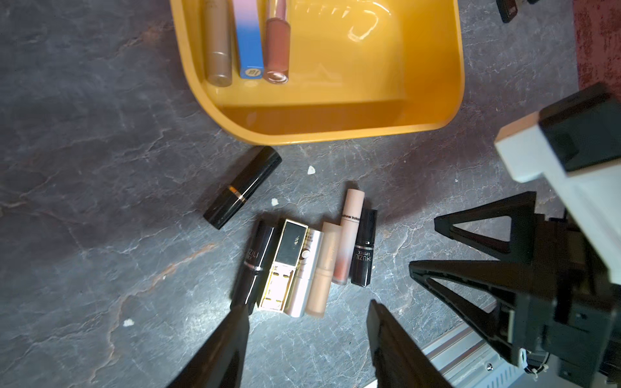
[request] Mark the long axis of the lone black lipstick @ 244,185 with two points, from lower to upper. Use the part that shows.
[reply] 210,224 and 275,150
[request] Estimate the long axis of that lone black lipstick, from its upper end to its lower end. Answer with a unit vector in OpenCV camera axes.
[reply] [-0.61, 0.74, -0.29]
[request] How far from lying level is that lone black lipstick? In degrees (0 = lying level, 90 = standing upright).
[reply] 2°
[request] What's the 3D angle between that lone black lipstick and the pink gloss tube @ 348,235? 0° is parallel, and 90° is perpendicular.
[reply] 30°
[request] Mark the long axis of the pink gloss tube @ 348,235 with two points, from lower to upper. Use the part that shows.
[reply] 339,284 and 356,189
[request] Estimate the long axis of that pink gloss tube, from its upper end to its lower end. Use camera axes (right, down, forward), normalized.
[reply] [-0.20, 0.98, -0.07]
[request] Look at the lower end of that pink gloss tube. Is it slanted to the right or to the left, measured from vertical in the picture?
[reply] to the left
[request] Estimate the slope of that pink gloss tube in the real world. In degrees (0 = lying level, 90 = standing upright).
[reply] 0°
